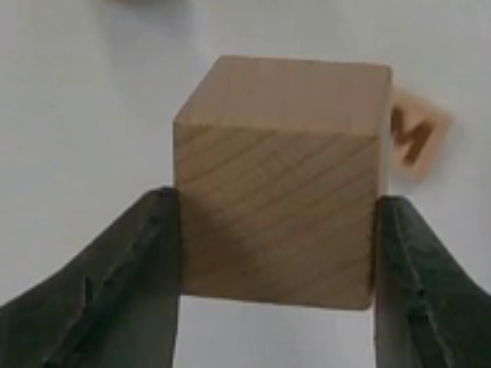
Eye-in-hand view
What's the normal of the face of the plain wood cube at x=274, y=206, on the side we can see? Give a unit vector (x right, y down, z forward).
[-0.16, 0.44, -0.88]
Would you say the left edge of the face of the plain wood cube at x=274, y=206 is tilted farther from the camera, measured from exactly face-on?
Yes
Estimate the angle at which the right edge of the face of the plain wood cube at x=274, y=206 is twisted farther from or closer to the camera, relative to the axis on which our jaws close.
Closer by 5 degrees
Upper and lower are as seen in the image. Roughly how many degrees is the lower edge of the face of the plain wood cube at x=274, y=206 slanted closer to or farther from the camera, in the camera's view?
Farther by 28 degrees
